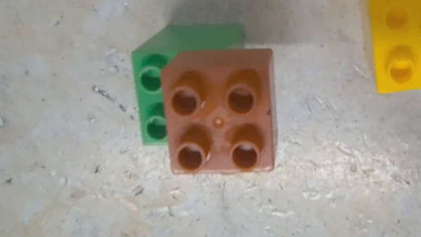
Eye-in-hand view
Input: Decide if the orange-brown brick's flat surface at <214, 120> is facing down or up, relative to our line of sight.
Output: down
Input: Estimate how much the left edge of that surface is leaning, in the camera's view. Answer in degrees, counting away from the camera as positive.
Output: 12
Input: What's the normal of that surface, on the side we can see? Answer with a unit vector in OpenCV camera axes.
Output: [-0.20, 0.34, -0.92]
